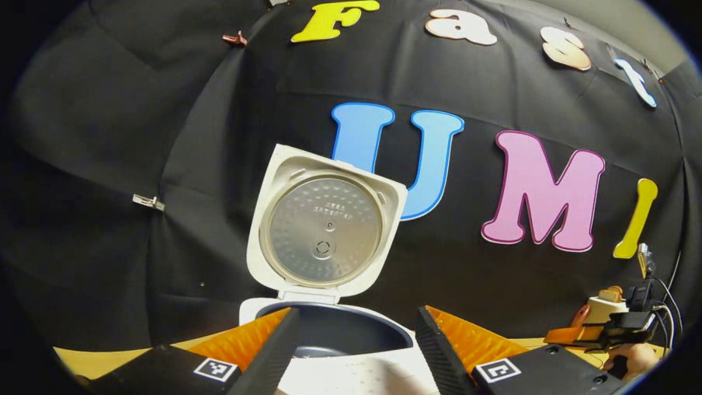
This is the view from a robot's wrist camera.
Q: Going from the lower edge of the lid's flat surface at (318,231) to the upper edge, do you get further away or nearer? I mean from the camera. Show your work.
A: Normal (right, down, forward): x=0.42, y=0.16, z=-0.89
Result: Nearer.
